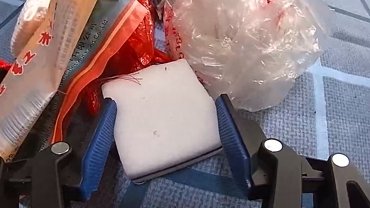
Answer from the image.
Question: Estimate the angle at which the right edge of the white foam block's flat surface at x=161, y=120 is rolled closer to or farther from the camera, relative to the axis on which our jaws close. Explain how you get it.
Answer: Normal (right, down, forward): [0.06, -0.47, -0.88]
Line between the fingertips: [1.00, -0.01, 0.09]
Result: Closer by 1°

